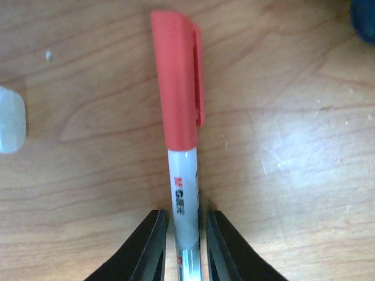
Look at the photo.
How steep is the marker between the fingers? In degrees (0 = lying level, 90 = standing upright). 1°
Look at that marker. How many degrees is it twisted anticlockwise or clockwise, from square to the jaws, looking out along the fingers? anticlockwise by 1°
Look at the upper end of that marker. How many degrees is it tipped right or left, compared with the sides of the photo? left by 2°
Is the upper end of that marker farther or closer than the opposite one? closer
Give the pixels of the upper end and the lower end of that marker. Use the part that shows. column 179, row 9 and column 186, row 280
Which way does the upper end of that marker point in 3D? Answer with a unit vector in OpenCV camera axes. [-0.02, -0.95, -0.30]
